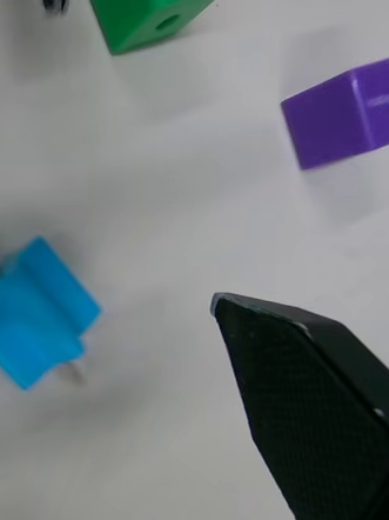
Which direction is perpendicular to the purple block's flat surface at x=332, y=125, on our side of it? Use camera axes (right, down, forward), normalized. [-0.56, 0.30, -0.77]
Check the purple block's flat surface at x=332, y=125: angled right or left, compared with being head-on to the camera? Left
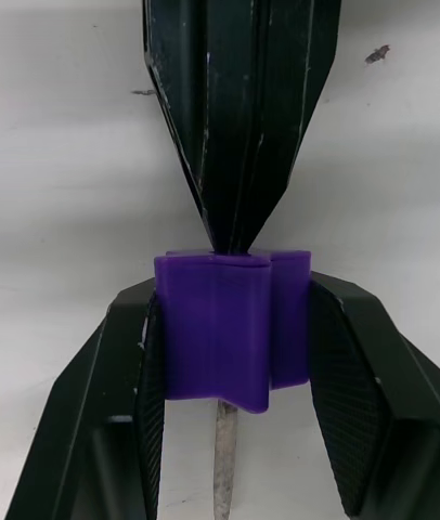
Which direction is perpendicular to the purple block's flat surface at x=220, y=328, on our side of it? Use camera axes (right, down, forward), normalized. [-0.12, 0.12, -0.99]
